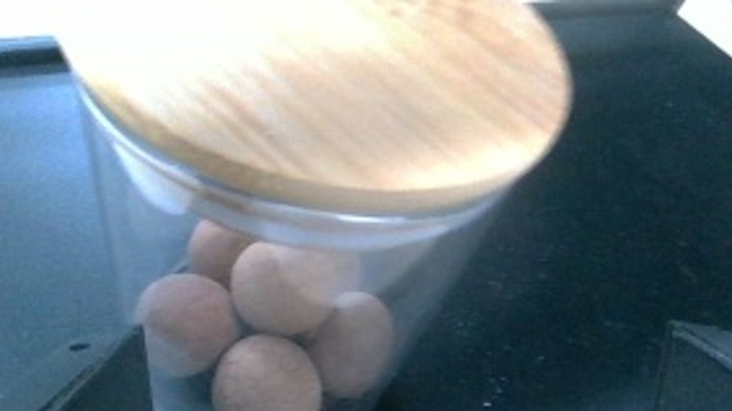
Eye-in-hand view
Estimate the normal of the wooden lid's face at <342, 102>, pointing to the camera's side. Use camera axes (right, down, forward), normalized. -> x=0.23, y=-0.67, z=-0.70
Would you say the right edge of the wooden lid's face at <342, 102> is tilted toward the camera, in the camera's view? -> no
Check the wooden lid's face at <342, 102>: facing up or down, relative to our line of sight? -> up
